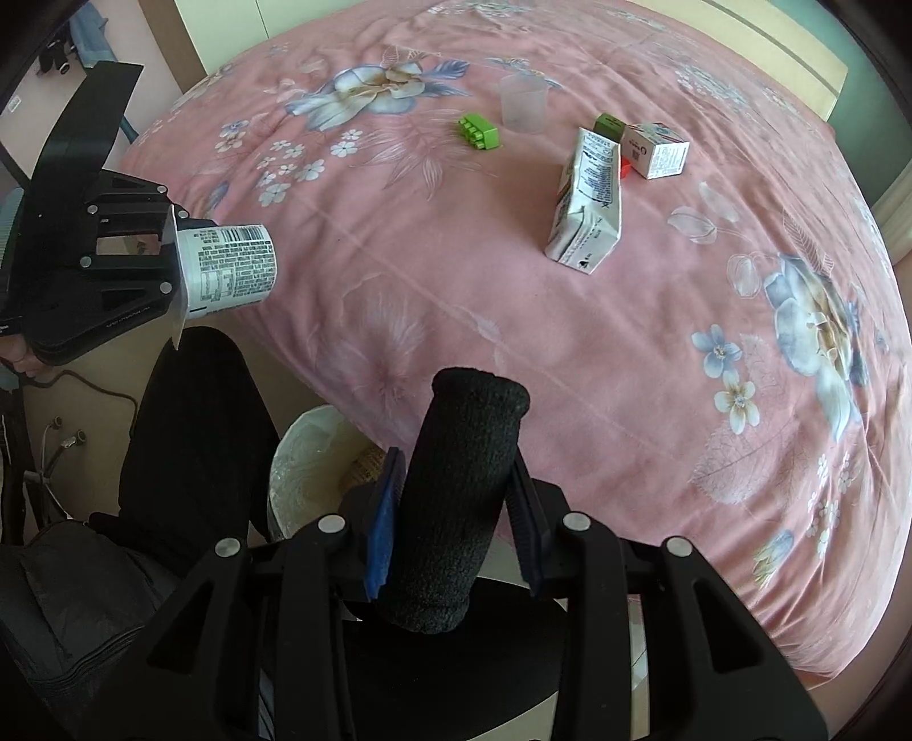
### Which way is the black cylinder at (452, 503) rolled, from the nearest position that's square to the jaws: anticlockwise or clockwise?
Clockwise

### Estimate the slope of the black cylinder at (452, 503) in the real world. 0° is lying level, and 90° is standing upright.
7°

